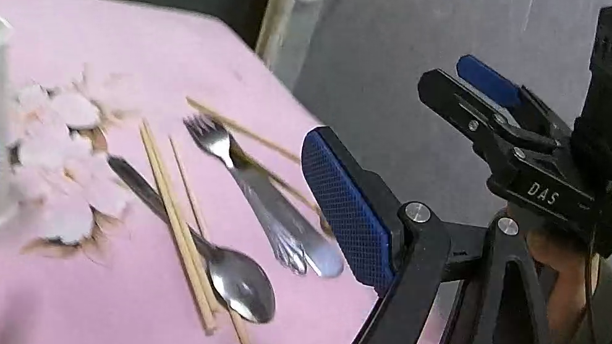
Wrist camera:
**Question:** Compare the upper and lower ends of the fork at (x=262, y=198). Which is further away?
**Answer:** the upper end

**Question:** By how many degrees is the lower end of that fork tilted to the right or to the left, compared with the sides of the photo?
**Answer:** 38° to the right

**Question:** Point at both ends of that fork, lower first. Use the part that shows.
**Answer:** (x=328, y=283) and (x=195, y=110)

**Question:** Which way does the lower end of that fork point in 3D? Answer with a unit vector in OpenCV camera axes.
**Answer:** [0.63, 0.68, -0.38]

